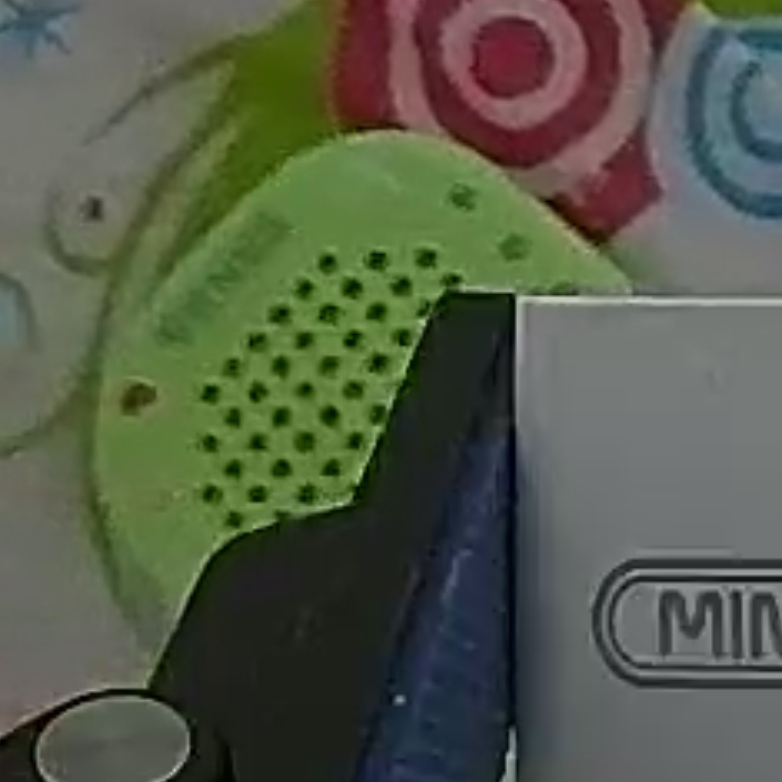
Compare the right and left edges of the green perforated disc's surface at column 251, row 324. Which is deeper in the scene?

Left.

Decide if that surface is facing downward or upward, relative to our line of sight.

Up.

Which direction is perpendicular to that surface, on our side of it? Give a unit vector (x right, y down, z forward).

x=-0.31, y=-0.13, z=-0.94

